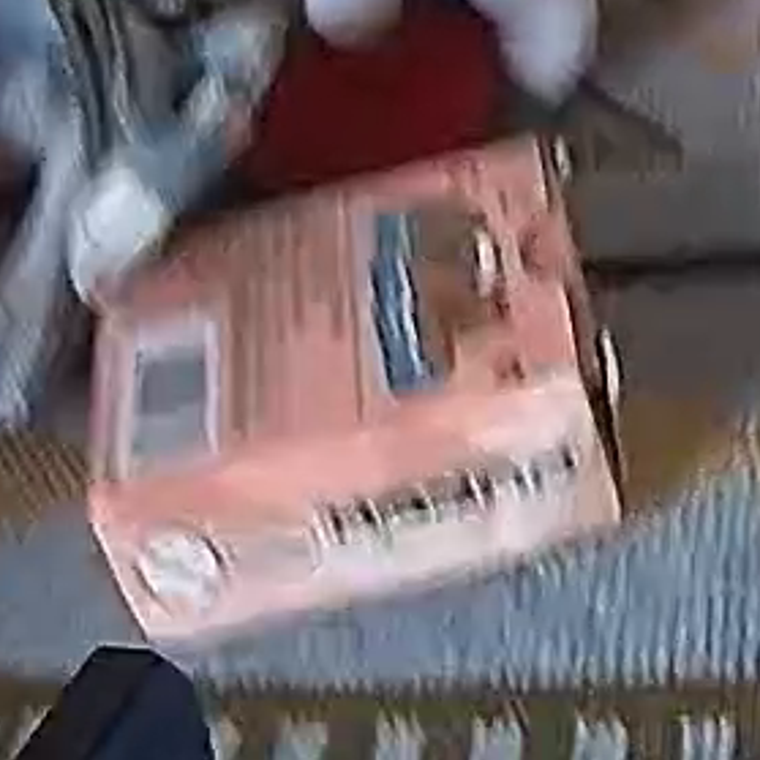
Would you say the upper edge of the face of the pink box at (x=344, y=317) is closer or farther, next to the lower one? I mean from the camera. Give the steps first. Normal (right, down, forward): x=-0.29, y=-0.64, z=-0.71
Result: Farther.
